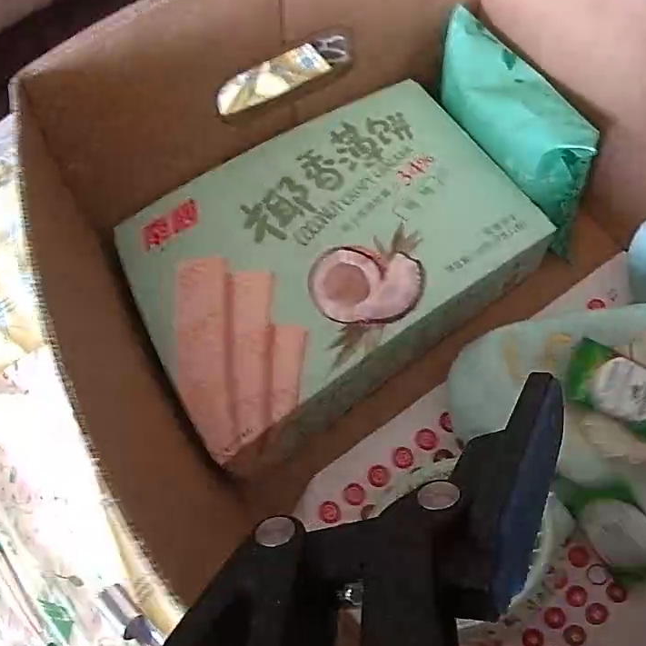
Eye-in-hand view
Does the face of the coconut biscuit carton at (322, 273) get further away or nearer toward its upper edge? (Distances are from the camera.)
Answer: Further away
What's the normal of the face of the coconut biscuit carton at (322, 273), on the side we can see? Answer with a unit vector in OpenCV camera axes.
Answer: (-0.13, -0.42, -0.90)
